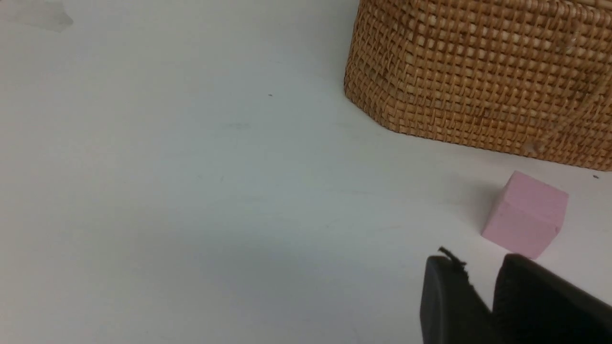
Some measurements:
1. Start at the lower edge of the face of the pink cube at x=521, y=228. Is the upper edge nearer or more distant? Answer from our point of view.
nearer
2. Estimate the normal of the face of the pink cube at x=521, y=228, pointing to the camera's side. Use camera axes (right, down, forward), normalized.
(-0.50, 0.53, -0.68)
